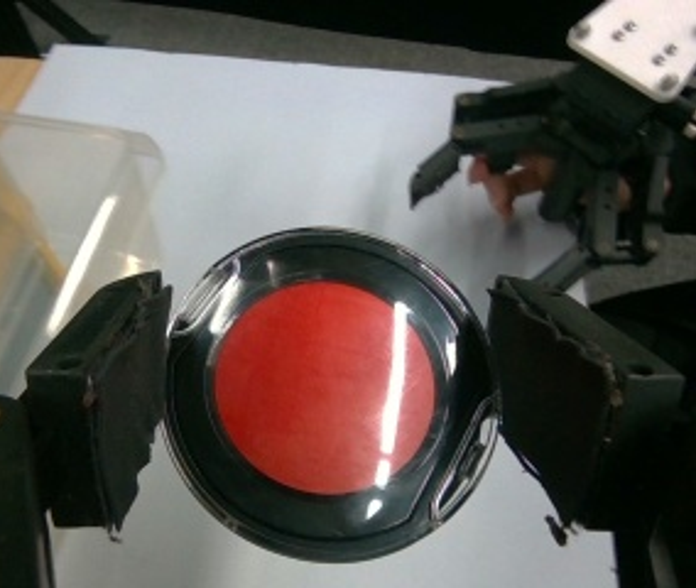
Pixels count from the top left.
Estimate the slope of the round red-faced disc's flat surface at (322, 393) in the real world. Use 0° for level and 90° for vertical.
6°.
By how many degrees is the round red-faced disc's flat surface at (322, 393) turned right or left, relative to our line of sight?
Right by 7°.
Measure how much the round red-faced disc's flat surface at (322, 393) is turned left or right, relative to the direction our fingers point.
Right by 3°.
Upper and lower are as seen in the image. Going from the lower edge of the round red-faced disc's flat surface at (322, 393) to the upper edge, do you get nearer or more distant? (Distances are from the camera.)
More distant.
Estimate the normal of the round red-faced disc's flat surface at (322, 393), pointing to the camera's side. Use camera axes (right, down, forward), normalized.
x=0.16, y=-0.45, z=-0.88
